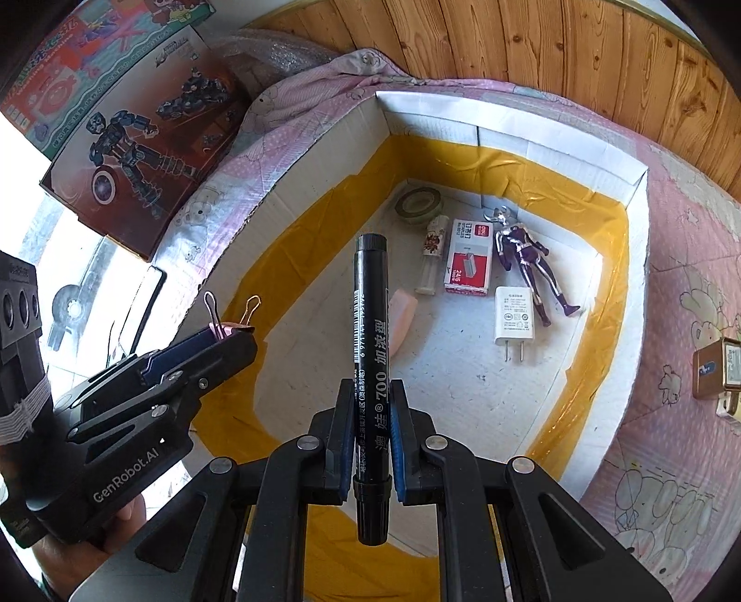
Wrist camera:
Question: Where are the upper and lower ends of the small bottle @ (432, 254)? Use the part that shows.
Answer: (439, 214) and (425, 295)

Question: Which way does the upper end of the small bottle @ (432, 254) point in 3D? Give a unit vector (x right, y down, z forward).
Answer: x=0.23, y=-0.95, z=0.20

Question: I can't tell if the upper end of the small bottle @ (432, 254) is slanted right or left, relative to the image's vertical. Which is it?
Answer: Right

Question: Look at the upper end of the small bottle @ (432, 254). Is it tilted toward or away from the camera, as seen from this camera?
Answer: Away from the camera

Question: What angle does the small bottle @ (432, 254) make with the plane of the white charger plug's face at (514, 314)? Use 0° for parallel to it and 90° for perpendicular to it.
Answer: 8°

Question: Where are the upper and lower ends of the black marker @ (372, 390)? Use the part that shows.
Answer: (371, 234) and (373, 545)

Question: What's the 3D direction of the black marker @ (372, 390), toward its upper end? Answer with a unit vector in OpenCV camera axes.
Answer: x=-0.01, y=-0.97, z=0.22

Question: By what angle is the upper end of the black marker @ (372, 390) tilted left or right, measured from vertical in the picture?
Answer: 0°

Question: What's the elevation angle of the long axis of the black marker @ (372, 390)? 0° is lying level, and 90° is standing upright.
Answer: 9°

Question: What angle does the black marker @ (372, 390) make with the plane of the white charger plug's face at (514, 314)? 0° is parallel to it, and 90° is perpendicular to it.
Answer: 12°

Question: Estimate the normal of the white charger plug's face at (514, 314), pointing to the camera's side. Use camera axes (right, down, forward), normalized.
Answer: x=-0.34, y=-0.40, z=-0.85

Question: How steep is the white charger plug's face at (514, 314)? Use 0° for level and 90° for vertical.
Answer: 3°

